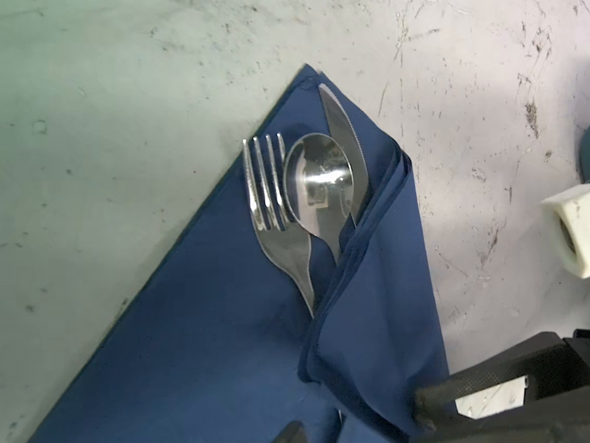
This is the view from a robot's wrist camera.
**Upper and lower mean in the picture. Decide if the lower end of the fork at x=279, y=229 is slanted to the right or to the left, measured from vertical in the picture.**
Right

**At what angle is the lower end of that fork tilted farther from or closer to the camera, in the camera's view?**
2 deg farther

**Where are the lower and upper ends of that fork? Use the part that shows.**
x=317, y=311 and x=237, y=141

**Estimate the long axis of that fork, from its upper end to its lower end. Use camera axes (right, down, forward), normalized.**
[0.41, 0.91, 0.03]

